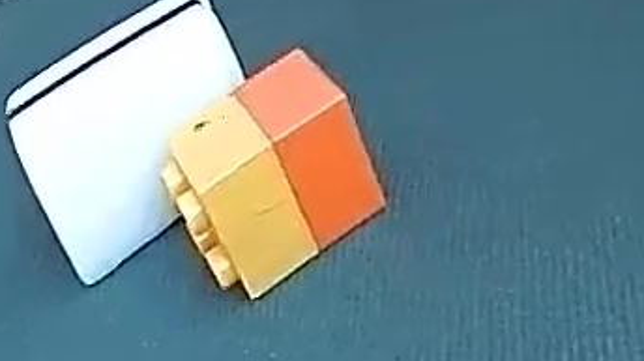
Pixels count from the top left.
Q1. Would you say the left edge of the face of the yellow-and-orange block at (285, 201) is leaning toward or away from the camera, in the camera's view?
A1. toward the camera

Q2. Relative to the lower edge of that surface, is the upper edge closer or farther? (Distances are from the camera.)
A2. closer

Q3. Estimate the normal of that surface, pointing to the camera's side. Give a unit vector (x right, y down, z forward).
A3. (0.37, 0.40, -0.84)

